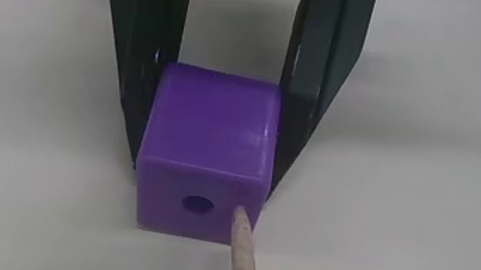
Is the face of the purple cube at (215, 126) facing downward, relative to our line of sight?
No
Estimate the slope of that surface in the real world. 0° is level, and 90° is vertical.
2°
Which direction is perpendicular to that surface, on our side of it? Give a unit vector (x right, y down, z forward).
x=0.12, y=-0.63, z=-0.77
